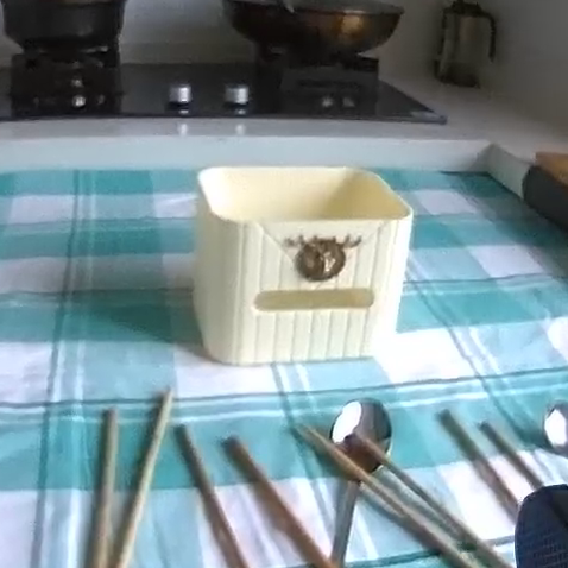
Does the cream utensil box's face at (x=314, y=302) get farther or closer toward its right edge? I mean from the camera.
Farther
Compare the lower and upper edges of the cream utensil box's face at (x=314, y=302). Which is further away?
The lower edge
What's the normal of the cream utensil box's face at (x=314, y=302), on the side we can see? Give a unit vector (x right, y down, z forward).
(0.22, 0.47, -0.86)
